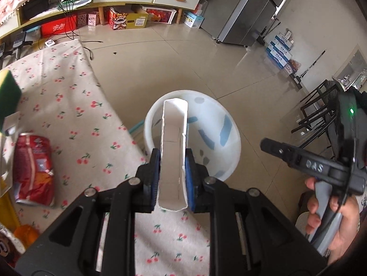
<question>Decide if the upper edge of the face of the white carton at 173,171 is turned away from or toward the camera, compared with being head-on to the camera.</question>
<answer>Away from the camera</answer>
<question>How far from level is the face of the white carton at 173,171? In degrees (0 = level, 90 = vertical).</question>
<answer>14°</answer>
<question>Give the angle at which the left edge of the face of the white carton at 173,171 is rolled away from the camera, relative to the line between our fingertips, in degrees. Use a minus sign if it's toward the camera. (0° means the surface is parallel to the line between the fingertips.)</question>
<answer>-4</answer>
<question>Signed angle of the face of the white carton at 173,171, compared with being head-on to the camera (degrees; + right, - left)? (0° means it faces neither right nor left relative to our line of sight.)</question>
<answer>6</answer>
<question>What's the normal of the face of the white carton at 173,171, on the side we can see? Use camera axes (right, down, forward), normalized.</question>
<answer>x=0.16, y=-0.41, z=-0.90</answer>
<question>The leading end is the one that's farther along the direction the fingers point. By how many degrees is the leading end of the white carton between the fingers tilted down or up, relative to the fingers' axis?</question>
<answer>Up by 44°</answer>
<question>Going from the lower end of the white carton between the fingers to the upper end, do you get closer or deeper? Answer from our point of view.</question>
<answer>Deeper</answer>
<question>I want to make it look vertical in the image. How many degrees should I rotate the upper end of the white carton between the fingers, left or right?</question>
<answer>Turn it left by 3°</answer>
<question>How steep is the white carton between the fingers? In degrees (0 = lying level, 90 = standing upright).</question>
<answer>3°</answer>
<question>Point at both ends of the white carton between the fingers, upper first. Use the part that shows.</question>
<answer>175,98 and 170,211</answer>
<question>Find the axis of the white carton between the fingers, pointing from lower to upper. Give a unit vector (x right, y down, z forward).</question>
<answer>x=0.01, y=-0.93, z=0.38</answer>
